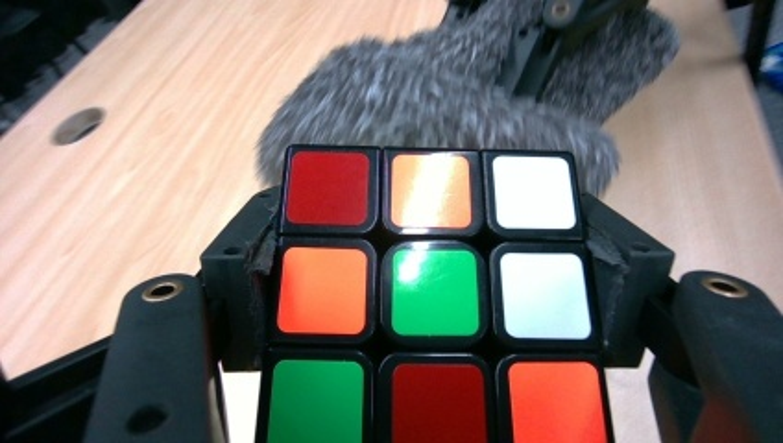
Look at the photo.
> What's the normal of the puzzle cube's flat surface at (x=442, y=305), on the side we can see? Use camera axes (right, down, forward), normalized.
(0.00, -0.39, -0.92)
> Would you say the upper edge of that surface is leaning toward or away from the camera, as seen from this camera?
away from the camera
